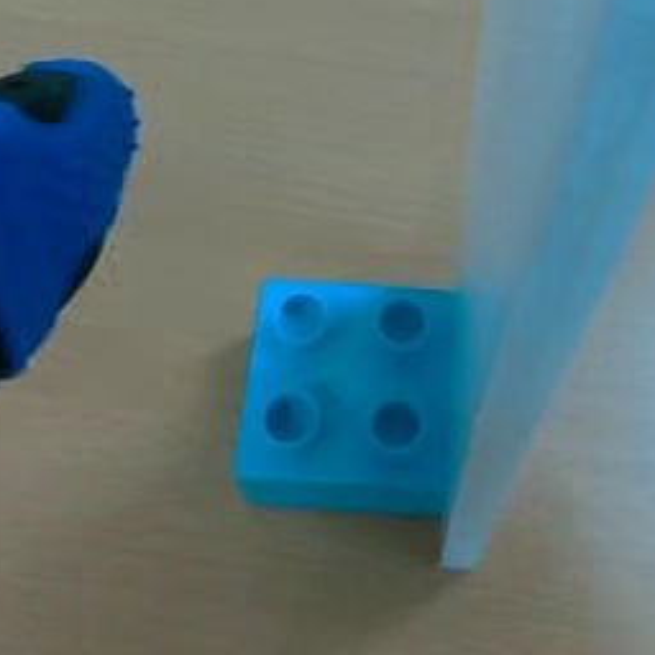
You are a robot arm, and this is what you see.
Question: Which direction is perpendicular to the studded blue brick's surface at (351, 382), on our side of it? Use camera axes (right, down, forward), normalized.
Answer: [-0.03, -0.31, -0.95]

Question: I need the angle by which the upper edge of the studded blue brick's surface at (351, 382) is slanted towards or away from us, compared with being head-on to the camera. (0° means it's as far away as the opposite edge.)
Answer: Away from us by 15 degrees.

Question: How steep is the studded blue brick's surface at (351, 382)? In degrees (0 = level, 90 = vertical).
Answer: 1 degree.

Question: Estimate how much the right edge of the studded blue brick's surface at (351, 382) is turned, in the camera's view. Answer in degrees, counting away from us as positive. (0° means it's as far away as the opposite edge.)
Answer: 0

